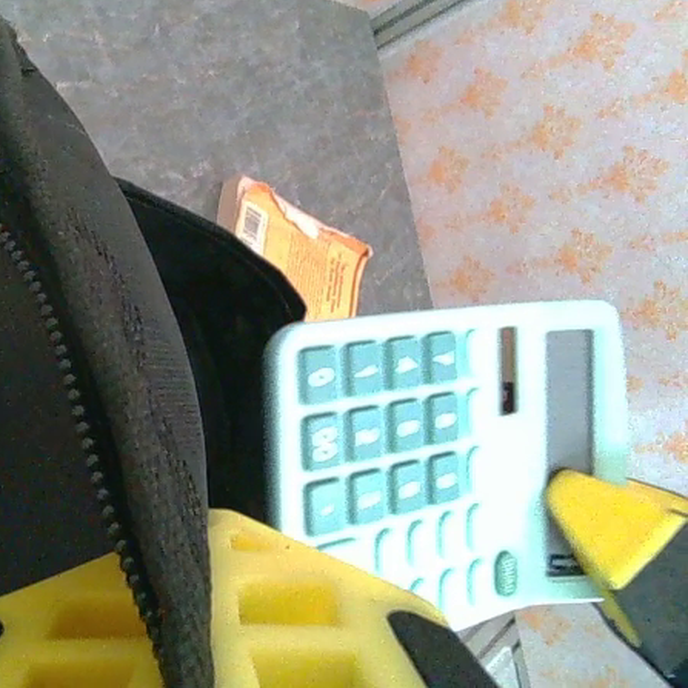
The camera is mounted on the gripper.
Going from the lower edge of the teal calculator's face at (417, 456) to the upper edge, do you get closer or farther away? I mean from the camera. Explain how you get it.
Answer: Normal (right, down, forward): x=0.60, y=0.08, z=-0.79
Result: Closer
